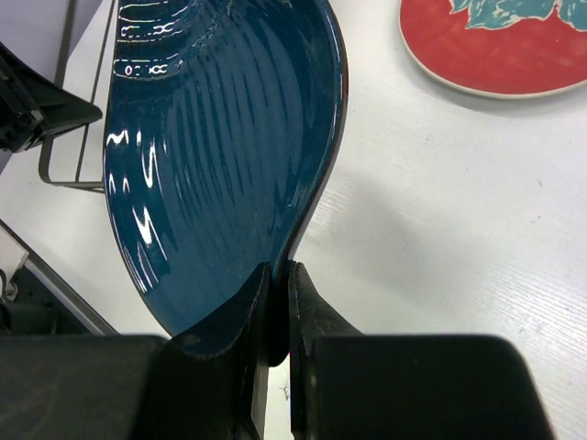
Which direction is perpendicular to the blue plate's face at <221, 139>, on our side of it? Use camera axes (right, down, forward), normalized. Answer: [-0.41, 0.06, -0.91]
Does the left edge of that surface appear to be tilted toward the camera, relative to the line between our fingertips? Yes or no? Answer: No.
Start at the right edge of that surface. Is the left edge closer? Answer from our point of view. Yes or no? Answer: No.
